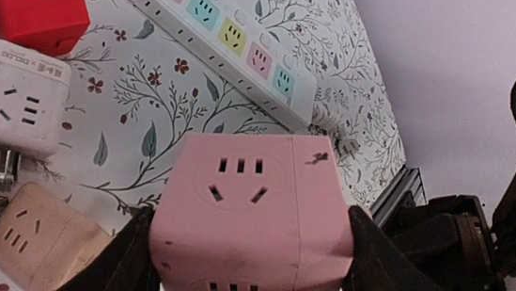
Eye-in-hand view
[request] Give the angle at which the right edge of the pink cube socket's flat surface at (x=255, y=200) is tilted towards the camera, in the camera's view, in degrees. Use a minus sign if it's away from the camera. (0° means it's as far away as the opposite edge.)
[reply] -3
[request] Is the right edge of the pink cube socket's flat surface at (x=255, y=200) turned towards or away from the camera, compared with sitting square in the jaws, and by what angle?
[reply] 1 deg away
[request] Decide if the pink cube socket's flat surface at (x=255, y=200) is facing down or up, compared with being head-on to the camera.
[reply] up
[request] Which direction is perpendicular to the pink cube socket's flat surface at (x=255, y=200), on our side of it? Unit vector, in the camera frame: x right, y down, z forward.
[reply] (0.04, -0.78, -0.62)
